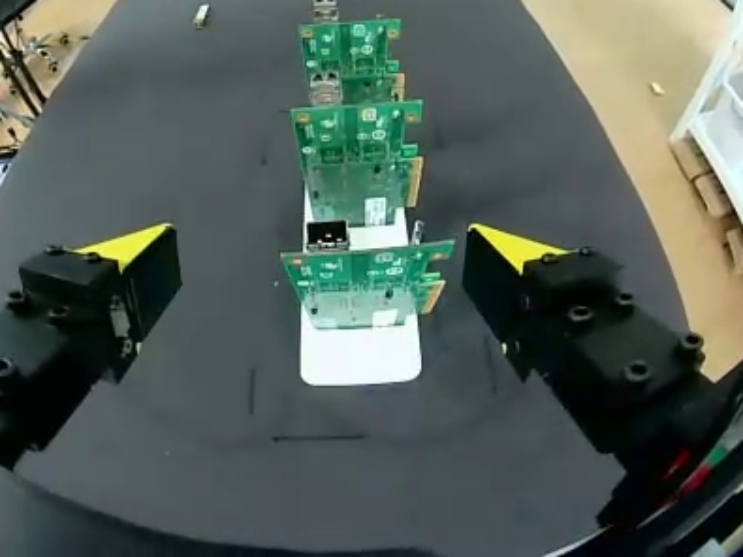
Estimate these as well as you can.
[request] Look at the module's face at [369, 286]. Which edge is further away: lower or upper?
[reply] lower
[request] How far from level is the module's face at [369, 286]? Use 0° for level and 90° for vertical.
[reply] 89°
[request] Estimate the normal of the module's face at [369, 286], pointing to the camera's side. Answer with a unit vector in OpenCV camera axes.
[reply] [0.06, 0.93, -0.36]
